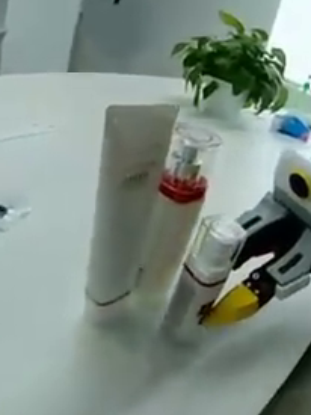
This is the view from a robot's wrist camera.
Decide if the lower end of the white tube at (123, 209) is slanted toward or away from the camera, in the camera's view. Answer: away
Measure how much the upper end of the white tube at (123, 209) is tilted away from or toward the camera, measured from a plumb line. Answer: 1° away
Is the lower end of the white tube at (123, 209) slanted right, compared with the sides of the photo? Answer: no
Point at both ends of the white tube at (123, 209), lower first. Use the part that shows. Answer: (105, 321) and (144, 99)
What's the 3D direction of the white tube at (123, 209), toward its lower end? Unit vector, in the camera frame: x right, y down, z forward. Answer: (-0.20, 0.84, 0.51)
